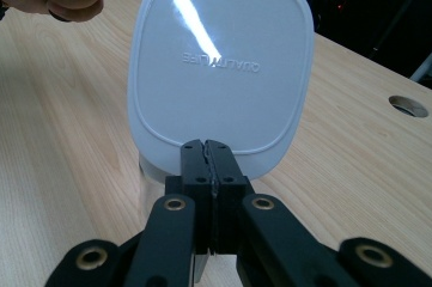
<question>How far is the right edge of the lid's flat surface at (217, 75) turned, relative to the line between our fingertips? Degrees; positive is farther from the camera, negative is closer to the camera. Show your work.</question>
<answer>Normal (right, down, forward): [0.16, 0.08, -0.98]
Line between the fingertips: [0.99, 0.01, 0.14]
Result: 1</answer>
